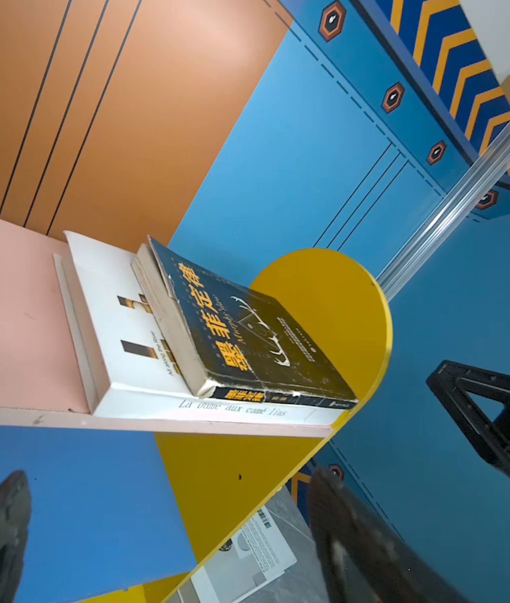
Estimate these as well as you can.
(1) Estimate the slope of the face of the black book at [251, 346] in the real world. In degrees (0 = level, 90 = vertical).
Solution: 4 deg
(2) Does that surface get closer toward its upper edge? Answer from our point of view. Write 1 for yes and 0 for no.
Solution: 0
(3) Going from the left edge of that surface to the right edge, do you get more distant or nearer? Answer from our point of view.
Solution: more distant
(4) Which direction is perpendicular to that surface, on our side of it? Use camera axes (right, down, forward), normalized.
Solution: [0.62, -0.73, -0.29]
